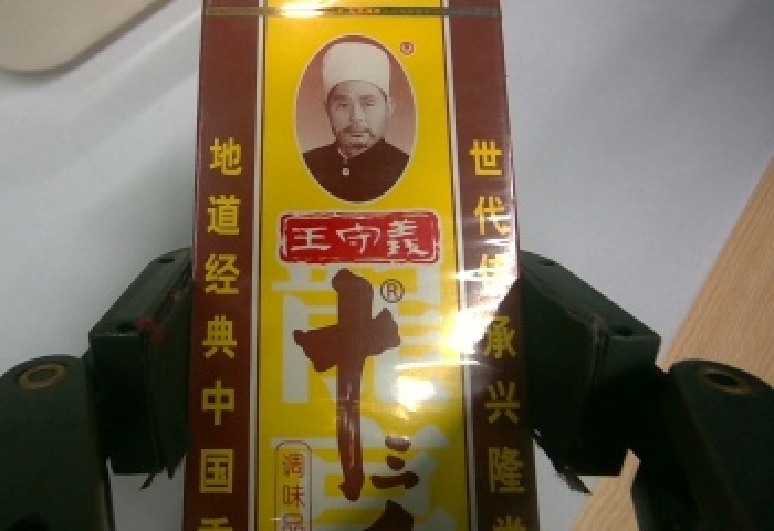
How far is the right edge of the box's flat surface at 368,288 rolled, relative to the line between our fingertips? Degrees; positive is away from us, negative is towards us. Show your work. Normal (right, down, forward): [0.16, -0.17, -0.97]
Line between the fingertips: [0.99, 0.00, 0.17]
Result: 0
